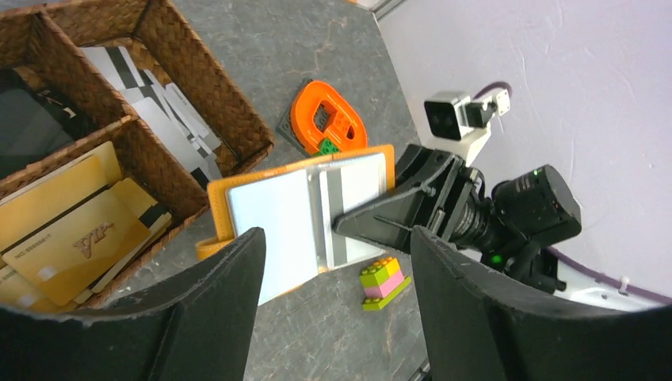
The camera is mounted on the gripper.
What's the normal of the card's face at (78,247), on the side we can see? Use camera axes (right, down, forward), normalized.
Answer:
x=0.68, y=-0.28, z=-0.67
